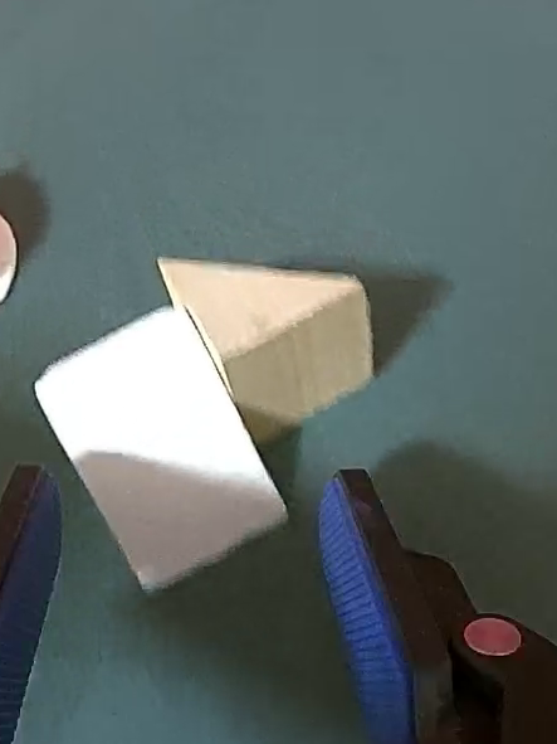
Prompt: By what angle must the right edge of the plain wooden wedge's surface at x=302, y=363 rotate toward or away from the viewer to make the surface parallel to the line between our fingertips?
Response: Turn it toward the viewer by 22°.

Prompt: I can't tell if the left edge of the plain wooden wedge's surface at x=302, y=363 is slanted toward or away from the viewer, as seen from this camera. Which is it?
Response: Toward.

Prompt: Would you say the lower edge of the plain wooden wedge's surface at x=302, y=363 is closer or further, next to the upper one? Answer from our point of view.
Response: Further.

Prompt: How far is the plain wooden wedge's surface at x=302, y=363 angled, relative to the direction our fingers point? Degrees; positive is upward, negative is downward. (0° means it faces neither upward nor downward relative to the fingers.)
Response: -27

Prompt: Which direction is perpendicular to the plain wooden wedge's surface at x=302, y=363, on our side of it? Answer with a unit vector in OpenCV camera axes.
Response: (0.45, 0.69, -0.57)

